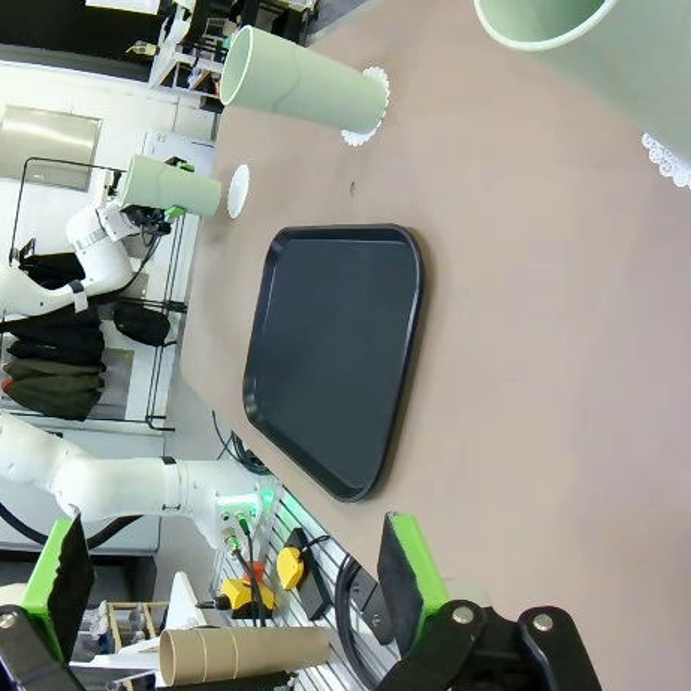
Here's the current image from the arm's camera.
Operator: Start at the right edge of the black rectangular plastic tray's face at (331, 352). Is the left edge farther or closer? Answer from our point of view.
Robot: farther
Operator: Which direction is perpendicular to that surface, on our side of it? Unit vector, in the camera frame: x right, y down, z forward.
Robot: [-0.84, -0.12, -0.53]
